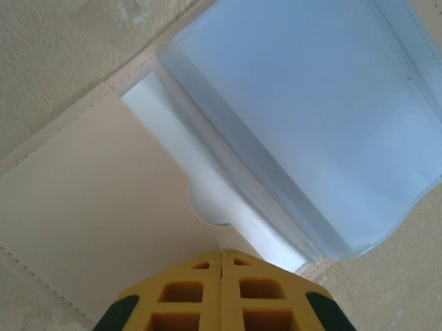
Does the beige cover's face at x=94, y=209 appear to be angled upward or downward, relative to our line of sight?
Downward
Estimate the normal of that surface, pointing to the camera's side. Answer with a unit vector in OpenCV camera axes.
[0.10, 0.18, -0.98]
